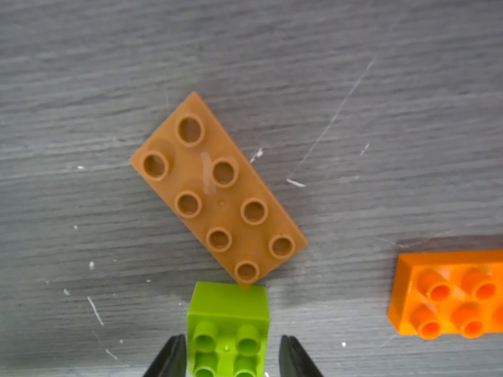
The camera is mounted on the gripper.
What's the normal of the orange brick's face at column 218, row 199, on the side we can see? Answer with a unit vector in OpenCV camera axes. x=0.01, y=0.23, z=-0.97
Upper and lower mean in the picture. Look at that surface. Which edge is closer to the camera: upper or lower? Upper
